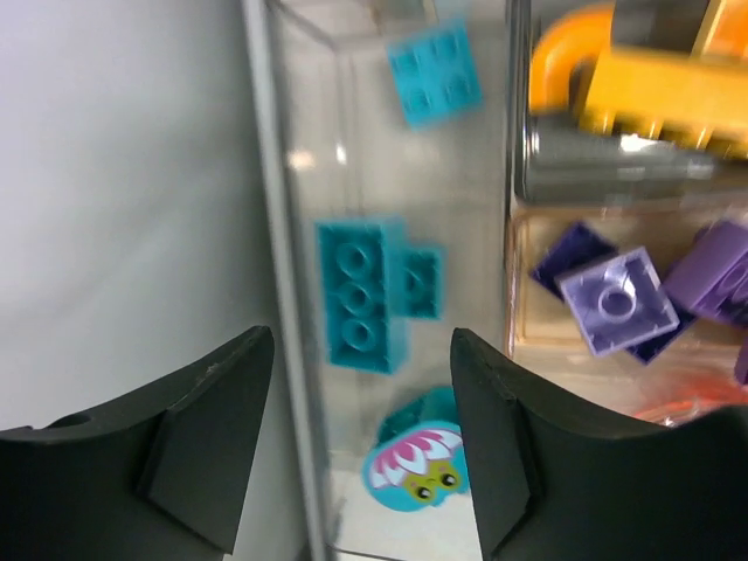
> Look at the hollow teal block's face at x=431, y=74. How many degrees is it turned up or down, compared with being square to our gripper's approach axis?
31° up
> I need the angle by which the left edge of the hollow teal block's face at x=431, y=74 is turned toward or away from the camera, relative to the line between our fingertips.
14° away from the camera
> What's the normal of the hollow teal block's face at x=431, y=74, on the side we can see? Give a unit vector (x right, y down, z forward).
x=-0.25, y=0.31, z=-0.92
